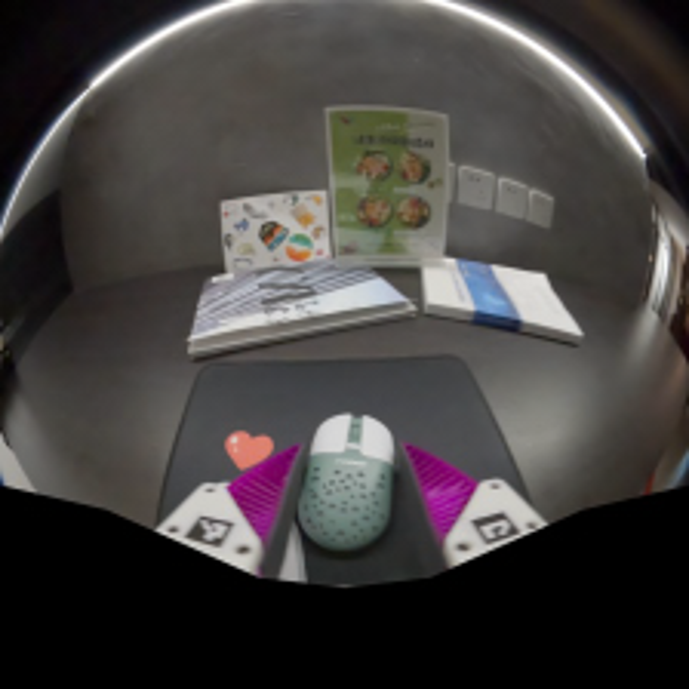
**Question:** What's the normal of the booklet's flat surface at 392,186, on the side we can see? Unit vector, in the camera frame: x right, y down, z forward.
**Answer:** (-0.01, 0.60, -0.80)

